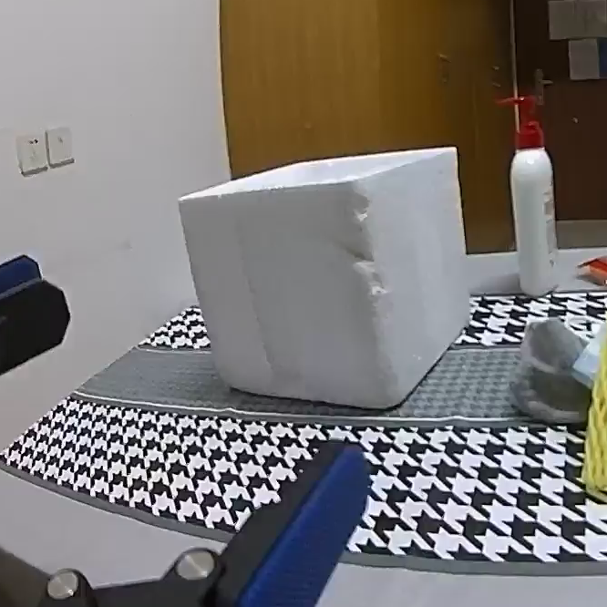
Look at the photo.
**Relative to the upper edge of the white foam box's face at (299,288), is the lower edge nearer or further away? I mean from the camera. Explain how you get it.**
Normal (right, down, forward): (-0.56, 0.36, -0.74)
Result: Further away.

